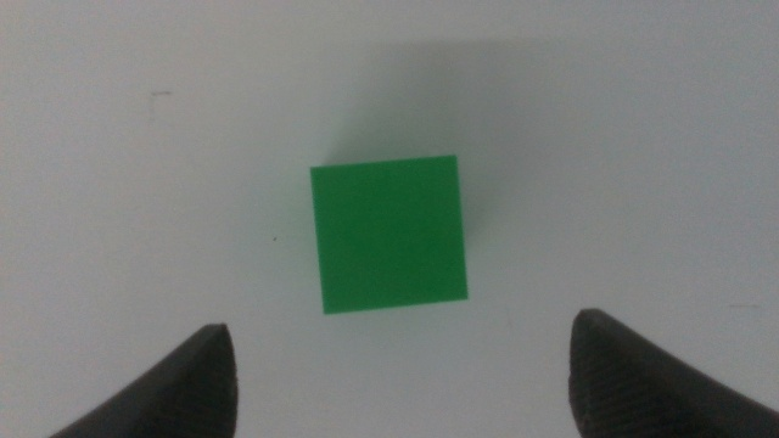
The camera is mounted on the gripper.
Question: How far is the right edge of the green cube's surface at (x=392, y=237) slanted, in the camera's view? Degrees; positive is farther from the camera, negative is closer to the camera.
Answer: 5

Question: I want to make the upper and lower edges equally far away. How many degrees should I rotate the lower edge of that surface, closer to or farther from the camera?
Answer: turn it closer to the camera by 3 degrees

